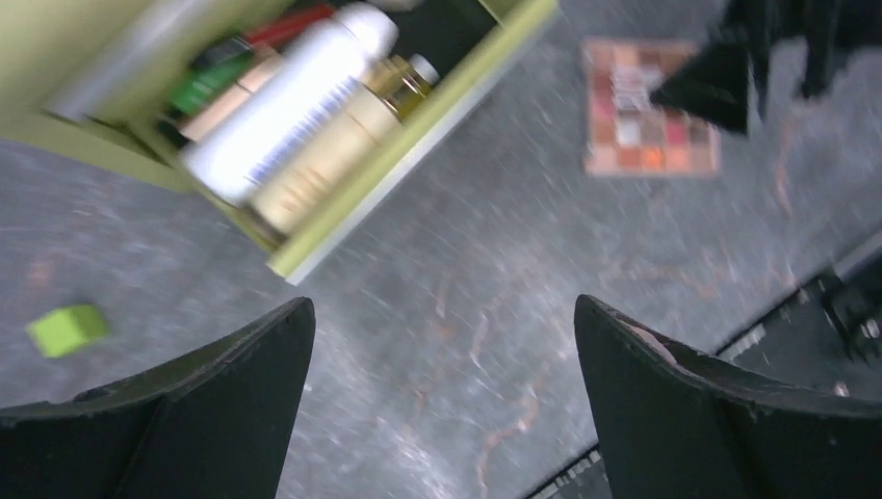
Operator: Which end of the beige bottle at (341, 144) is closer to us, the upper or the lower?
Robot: Lower
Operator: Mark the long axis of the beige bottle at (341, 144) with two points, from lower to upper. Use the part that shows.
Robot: (257, 229) and (425, 58)
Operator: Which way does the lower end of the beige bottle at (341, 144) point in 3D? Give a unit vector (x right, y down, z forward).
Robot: (-0.66, 0.74, -0.14)
